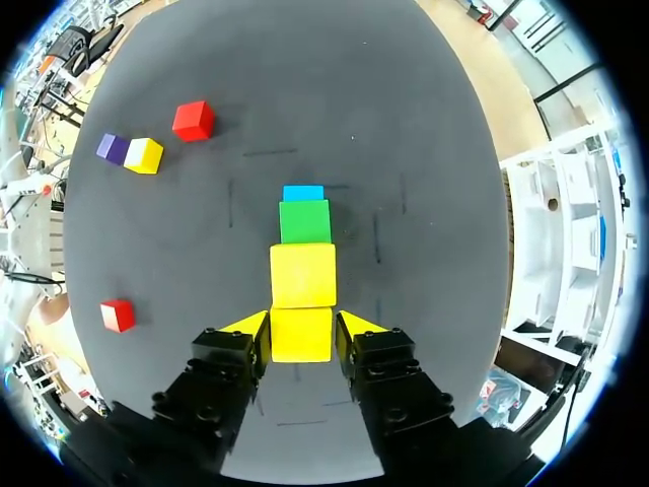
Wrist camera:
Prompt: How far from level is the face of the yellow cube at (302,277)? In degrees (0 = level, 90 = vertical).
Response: 1°

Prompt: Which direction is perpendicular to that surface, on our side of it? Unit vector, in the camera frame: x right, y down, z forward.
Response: (0.11, 0.03, -0.99)

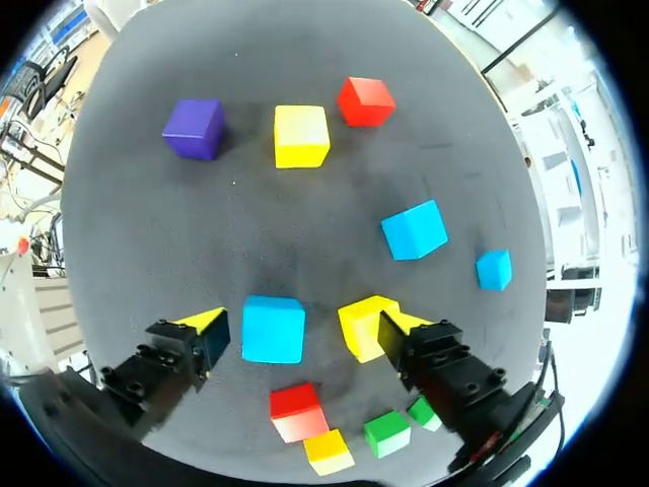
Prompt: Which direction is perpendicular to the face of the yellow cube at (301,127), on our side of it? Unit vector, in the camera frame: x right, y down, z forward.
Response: (0.23, -0.05, -0.97)

